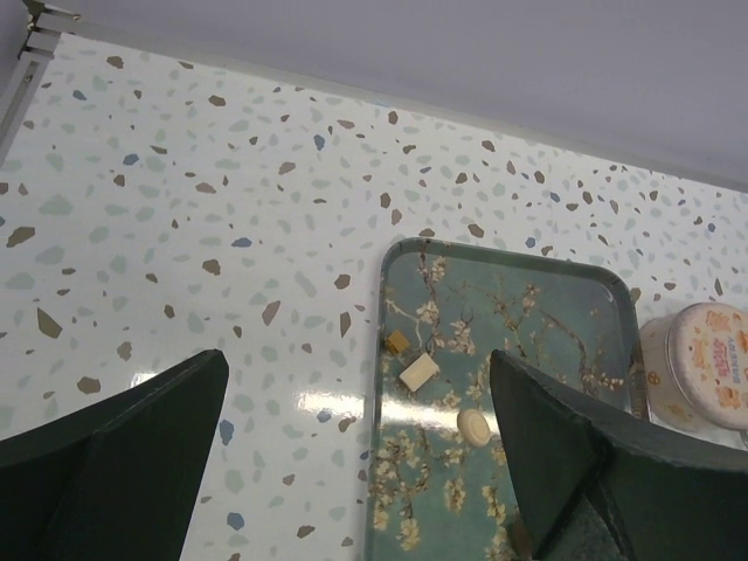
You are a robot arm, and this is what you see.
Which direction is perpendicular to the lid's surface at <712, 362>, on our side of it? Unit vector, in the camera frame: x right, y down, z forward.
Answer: (0.18, -0.34, -0.92)
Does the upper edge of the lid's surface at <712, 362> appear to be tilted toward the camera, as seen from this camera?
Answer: Nope.
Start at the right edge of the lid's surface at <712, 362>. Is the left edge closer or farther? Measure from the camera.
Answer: Closer.
